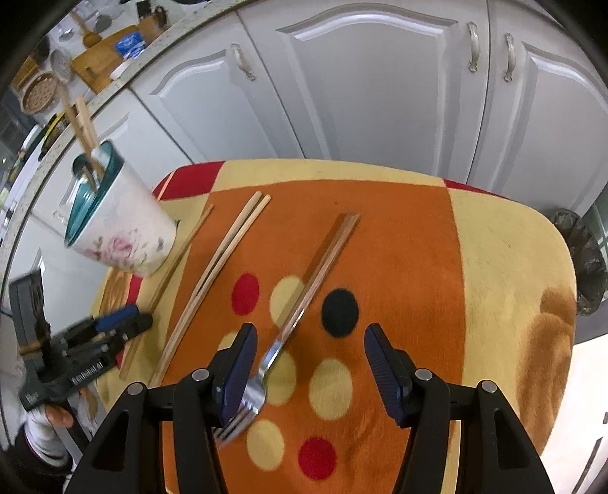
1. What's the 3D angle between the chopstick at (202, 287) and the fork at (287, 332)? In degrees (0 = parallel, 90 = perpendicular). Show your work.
Ends: lower (153, 387); upper (264, 192)
Axis, upper to lower (right, down, forward): [-0.47, 0.82, -0.31]
Other ends: upper (351, 211); lower (222, 449)
Other axis, lower to upper: [0.47, -0.83, 0.30]
Result: 1°
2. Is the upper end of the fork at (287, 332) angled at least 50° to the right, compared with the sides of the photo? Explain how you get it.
Ends: upper (351, 211); lower (222, 449)
Result: No
